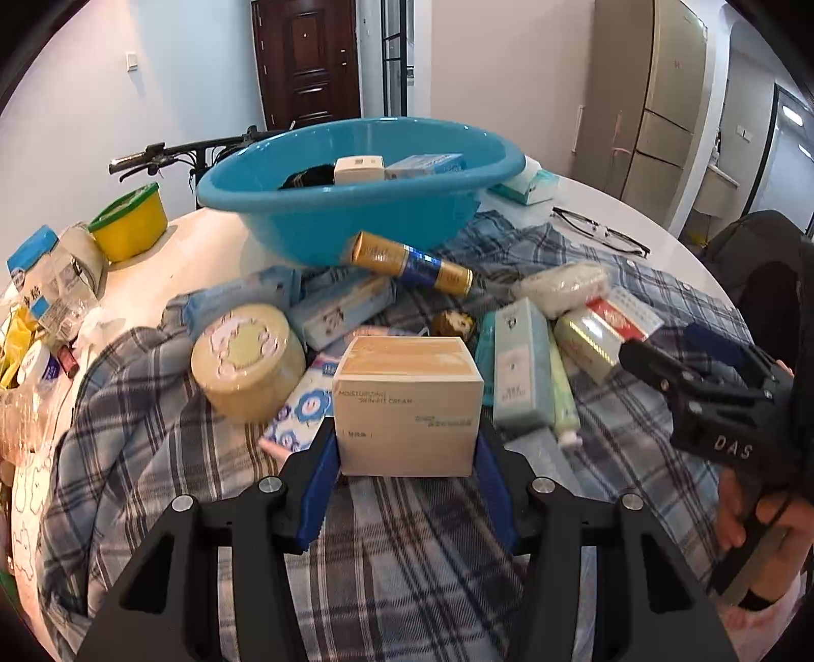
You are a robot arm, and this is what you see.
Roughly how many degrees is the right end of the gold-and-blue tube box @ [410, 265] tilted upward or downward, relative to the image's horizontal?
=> 20 degrees down.
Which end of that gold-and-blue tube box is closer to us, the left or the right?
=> Left.
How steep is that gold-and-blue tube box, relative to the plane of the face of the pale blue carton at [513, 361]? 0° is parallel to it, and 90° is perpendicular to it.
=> 73 degrees.
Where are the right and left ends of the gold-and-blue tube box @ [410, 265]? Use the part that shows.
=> [471, 288] and [347, 243]
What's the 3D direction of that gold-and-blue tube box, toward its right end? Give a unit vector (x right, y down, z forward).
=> [0.88, 0.25, 0.41]
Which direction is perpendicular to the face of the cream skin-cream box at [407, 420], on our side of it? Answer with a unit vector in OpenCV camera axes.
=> [0.01, 0.15, -0.99]
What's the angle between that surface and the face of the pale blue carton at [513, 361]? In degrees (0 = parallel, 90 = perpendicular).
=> 67 degrees.
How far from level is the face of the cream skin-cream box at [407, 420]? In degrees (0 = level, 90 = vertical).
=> 51 degrees.
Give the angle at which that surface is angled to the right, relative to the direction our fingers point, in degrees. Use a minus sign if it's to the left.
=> 0
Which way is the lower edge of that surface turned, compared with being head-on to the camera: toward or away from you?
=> Away.
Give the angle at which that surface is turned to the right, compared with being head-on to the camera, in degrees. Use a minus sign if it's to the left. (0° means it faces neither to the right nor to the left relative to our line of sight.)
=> 1
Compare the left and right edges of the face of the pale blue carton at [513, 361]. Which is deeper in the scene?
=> Left.
